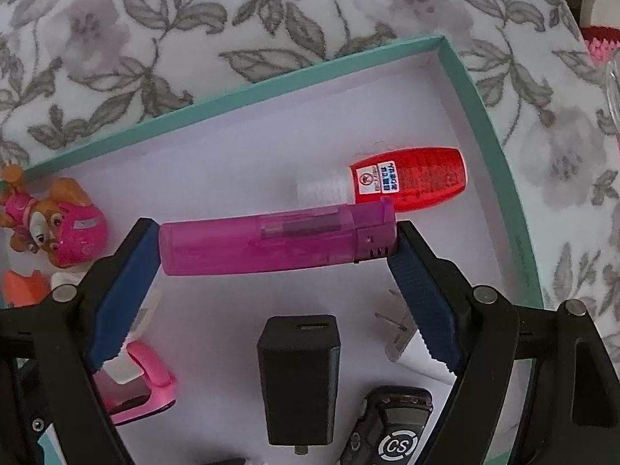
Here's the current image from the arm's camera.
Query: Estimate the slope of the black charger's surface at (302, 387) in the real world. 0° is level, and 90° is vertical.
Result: 4 deg
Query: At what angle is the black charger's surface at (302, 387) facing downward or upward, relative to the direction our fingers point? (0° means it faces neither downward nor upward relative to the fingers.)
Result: Up by 27 deg
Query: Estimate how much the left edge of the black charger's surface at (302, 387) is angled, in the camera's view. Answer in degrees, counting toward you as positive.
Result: -2
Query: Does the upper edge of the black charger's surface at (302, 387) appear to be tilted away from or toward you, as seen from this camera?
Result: Toward
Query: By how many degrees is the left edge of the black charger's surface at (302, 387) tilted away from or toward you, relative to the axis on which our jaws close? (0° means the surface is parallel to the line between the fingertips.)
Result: Away by 7 deg
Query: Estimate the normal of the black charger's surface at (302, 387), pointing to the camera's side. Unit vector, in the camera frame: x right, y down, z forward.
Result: (0.00, 0.08, -1.00)
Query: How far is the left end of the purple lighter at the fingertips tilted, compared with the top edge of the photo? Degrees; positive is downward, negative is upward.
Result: 6
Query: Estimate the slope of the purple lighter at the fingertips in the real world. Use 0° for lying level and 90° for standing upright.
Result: 1 deg
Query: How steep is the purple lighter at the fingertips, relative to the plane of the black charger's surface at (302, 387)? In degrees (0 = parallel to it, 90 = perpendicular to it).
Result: 1 deg
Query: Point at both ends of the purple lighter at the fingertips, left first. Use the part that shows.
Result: (158, 251) and (397, 225)
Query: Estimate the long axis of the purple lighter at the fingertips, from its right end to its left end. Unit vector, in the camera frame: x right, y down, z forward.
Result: (-0.99, 0.12, 0.03)
